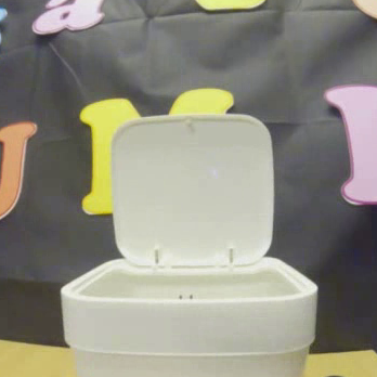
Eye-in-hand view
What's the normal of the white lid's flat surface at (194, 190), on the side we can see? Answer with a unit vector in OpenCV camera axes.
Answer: (-0.08, -0.02, -1.00)
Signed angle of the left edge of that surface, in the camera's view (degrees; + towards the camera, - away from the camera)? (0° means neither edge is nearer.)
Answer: -4
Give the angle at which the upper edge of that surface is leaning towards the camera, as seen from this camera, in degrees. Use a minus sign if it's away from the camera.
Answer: -1
